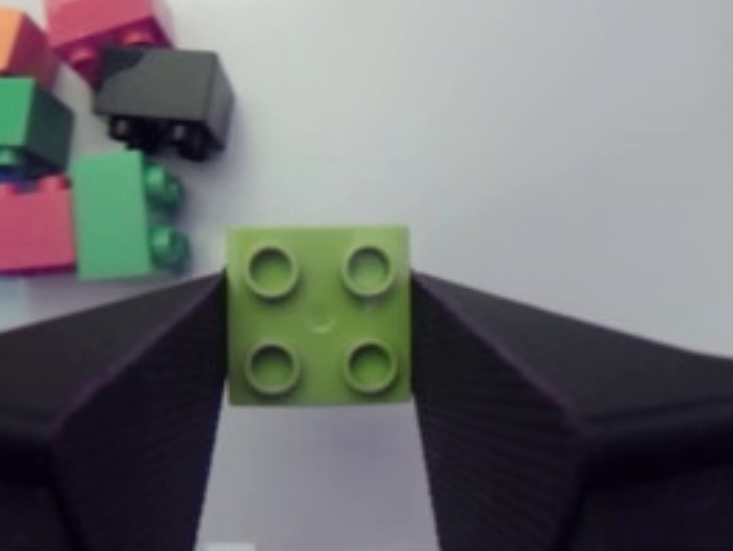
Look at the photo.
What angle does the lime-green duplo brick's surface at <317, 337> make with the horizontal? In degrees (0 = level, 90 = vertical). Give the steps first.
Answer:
Normal (right, down, forward): (0.07, 0.03, -1.00)
Up: (0.05, -0.04, -1.00)
Result: 4 degrees
